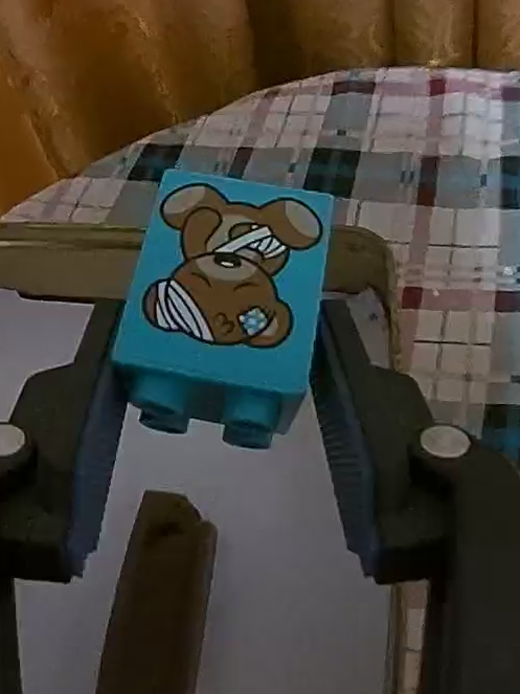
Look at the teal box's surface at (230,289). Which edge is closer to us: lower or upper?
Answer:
lower
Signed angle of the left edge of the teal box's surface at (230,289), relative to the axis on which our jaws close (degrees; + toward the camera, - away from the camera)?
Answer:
-3
